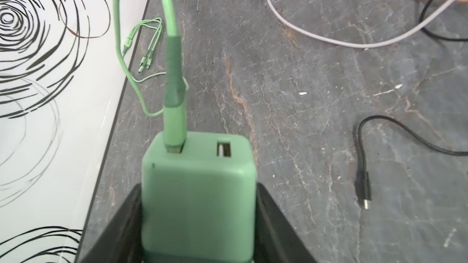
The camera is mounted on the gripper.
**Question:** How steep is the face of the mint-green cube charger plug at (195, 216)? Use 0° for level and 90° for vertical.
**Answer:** 45°

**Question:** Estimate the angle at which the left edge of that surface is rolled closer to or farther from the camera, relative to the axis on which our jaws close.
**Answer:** farther by 6°

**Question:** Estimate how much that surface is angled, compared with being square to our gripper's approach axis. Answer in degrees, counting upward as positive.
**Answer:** 21

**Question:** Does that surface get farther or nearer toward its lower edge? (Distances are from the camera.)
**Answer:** farther

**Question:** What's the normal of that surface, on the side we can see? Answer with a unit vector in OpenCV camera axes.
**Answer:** [0.04, 0.36, -0.93]

